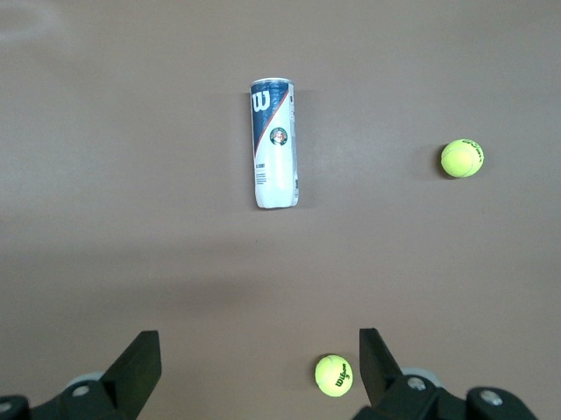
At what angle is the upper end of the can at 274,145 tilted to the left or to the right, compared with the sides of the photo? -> 3 degrees left
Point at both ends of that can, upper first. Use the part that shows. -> 271,78 and 277,207
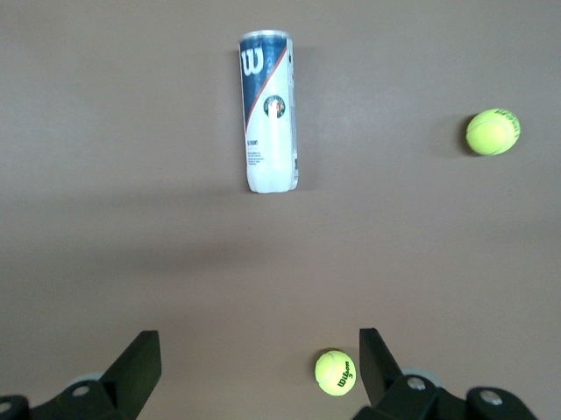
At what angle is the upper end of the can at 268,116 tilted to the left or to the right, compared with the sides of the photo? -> 3 degrees left
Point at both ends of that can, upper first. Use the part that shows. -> 264,30 and 271,192
